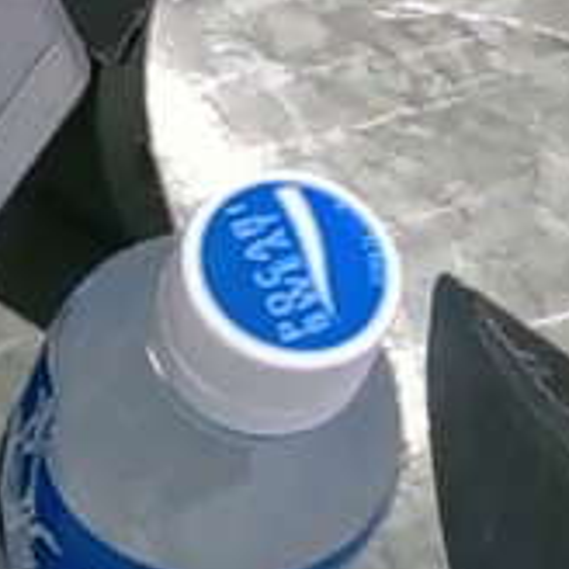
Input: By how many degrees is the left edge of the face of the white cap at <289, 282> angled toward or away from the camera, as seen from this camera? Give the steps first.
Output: Normal (right, down, forward): (0.24, -0.37, -0.90)
Result: 15 degrees toward
